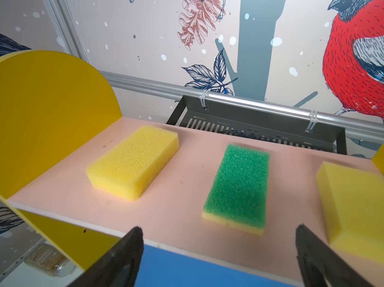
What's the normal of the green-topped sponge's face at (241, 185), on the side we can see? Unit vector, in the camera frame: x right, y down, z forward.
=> x=-0.06, y=-0.79, z=-0.61
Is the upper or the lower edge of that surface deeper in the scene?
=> Upper.
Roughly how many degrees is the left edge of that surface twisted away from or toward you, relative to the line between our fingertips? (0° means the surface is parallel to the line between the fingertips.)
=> Toward by 2 degrees.
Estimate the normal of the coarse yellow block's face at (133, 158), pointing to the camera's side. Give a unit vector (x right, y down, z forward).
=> x=-0.04, y=-0.79, z=-0.61
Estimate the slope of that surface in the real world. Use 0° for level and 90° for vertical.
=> 0 degrees.
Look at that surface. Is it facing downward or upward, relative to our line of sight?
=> Up.
